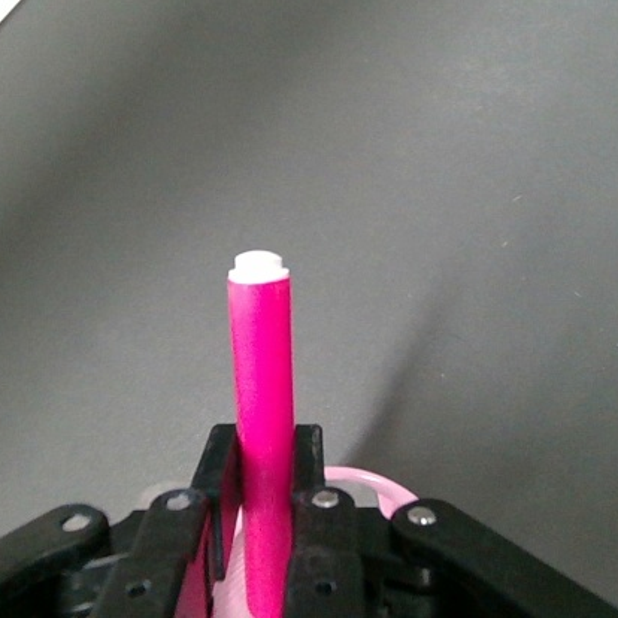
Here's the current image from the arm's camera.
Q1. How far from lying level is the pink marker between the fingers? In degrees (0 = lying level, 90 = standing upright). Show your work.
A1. Ends: upper (253, 251); lower (273, 617)
Axis, lower to upper (right, down, forward): (-0.04, -0.98, -0.17)
Up: (-0.10, -0.24, -0.96)
Result: 24 degrees

